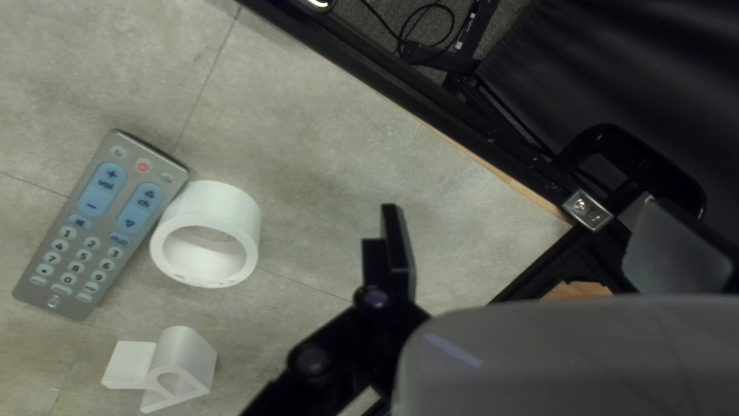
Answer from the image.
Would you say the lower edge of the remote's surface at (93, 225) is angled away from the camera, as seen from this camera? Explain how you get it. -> Normal (right, down, forward): x=0.16, y=0.53, z=-0.83
Result: Yes.
